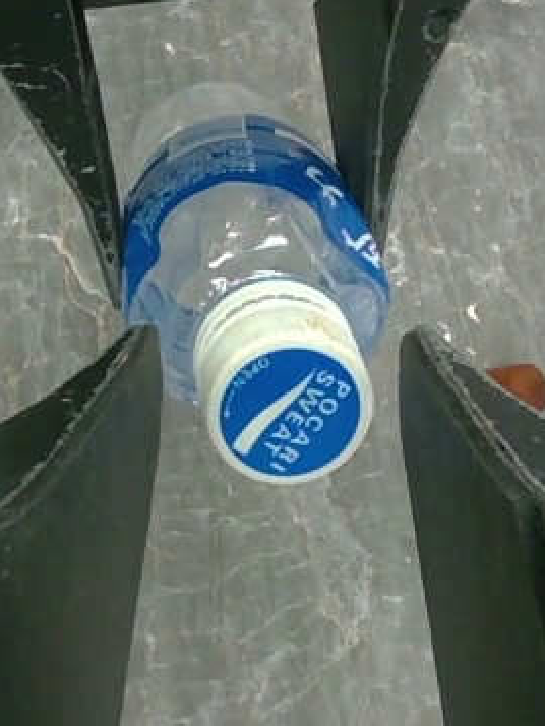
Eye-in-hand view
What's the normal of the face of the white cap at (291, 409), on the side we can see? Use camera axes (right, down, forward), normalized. (0.15, 0.40, -0.90)
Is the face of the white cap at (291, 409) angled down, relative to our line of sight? Yes
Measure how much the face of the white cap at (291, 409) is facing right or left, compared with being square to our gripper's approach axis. Right by 12 deg
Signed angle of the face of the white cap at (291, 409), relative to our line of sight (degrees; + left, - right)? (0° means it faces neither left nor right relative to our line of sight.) -11
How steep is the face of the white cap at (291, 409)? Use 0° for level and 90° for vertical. 34 deg
